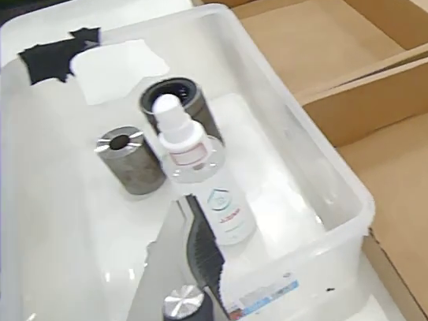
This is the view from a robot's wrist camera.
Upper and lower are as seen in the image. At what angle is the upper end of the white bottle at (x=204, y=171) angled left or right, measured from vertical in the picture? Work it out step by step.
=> Ends: upper (x=158, y=96); lower (x=247, y=238)
Result: 32 degrees left
